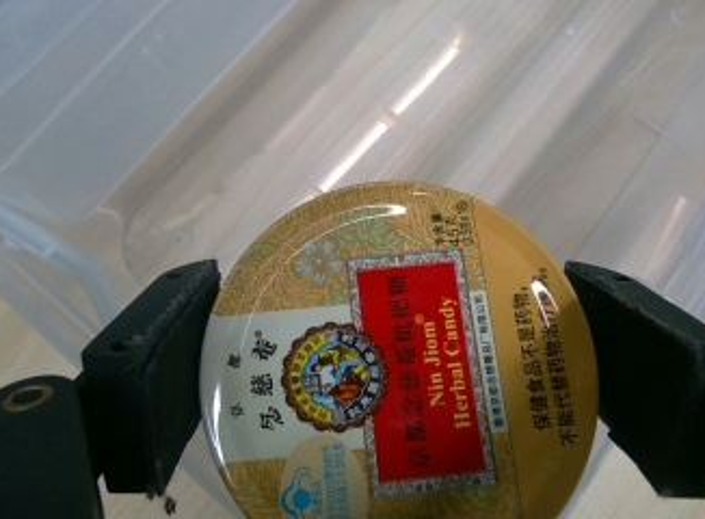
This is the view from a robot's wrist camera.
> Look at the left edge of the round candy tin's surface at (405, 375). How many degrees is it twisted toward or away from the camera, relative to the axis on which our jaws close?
0 degrees
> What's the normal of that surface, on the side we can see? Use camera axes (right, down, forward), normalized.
[0.01, -0.18, -0.98]
